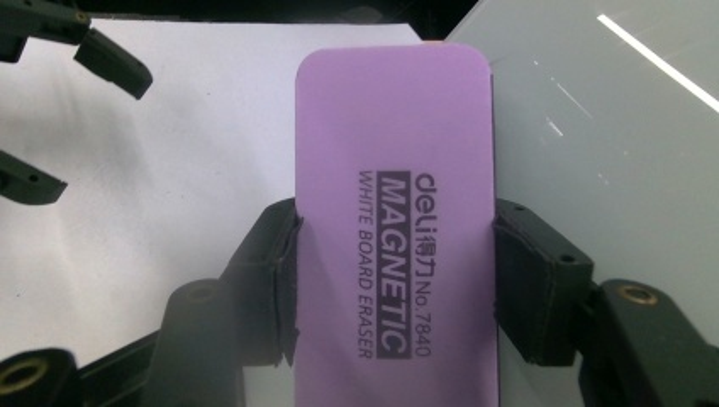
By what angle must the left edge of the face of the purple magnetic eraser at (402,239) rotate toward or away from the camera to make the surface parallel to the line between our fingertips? turn it 6° toward the camera
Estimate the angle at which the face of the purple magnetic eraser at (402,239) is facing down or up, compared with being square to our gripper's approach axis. 20° up
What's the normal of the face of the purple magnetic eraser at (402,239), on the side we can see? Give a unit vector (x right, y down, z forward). x=-0.09, y=-0.04, z=-1.00
